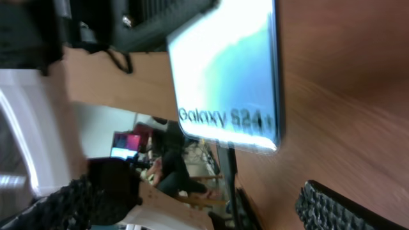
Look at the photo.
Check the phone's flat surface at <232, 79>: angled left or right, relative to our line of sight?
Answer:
left
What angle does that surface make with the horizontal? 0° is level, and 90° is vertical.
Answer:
34°
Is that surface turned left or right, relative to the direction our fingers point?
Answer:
left
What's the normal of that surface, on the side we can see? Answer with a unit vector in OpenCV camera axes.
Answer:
[-0.69, 0.22, -0.69]
